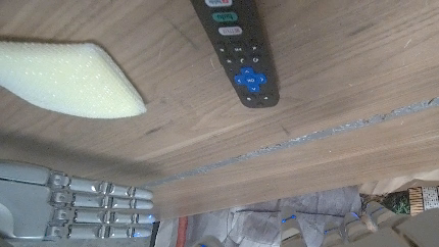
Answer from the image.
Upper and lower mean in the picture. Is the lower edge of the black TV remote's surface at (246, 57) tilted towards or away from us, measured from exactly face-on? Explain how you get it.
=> Normal (right, down, forward): x=-0.11, y=0.85, z=-0.52
Result: Away
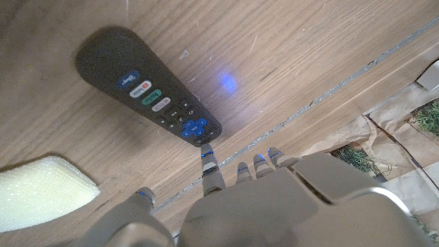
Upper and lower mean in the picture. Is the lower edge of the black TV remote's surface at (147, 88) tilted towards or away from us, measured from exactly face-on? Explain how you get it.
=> Normal (right, down, forward): x=0.37, y=0.68, z=-0.64
Result: Away
